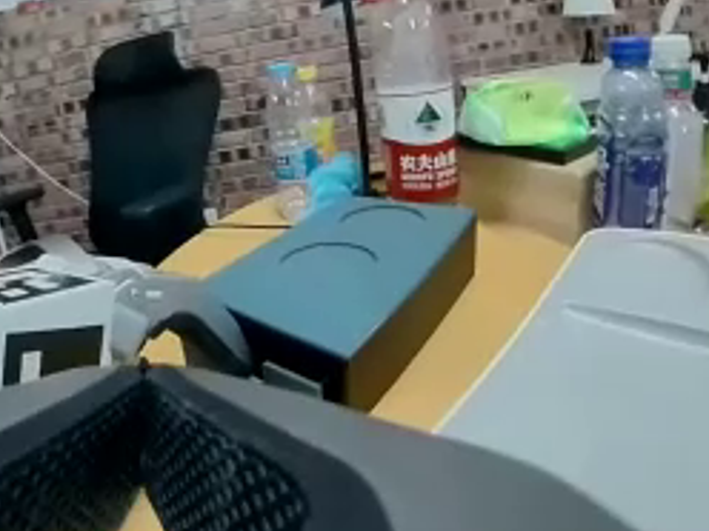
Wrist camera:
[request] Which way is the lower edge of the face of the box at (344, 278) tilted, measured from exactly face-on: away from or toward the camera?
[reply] Toward.
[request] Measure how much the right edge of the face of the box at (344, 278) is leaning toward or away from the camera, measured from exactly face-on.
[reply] Toward by 3°.
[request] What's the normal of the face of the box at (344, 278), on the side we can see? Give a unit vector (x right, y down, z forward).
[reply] x=-0.03, y=-0.87, z=-0.48
